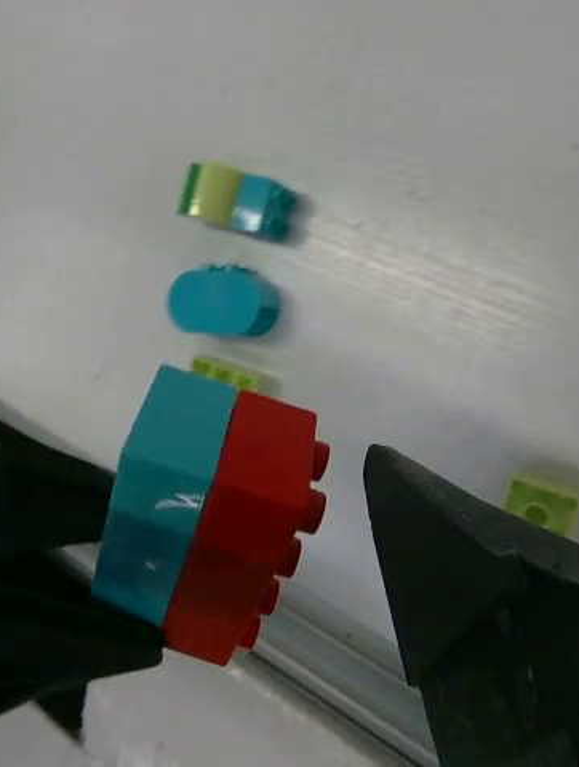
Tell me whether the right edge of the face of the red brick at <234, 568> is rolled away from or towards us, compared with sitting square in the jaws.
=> Towards us
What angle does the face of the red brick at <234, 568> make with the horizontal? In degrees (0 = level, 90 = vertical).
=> 36 deg
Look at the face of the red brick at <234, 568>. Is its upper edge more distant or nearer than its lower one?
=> Nearer
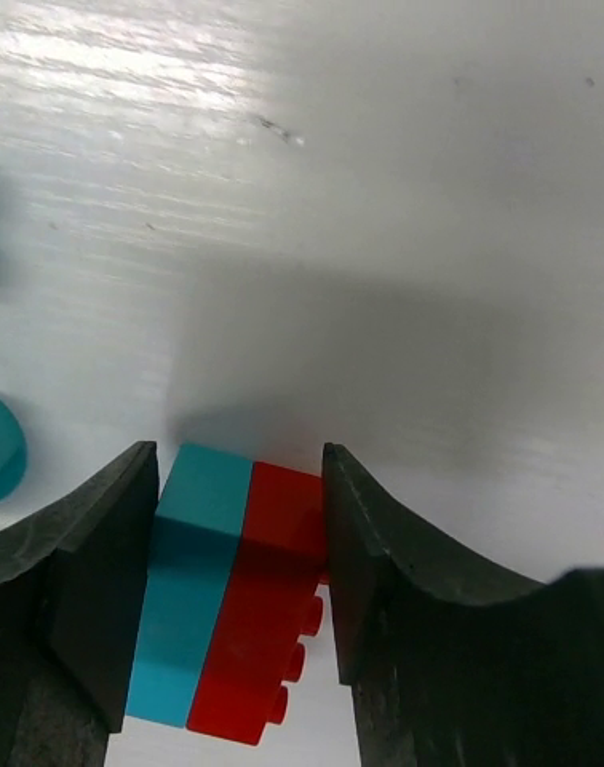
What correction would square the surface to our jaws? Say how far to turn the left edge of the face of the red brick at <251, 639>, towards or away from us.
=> Turn it towards us by 3 deg
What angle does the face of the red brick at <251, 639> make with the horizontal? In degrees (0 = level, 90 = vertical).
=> 2 deg
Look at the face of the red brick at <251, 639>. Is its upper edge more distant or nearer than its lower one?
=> Nearer
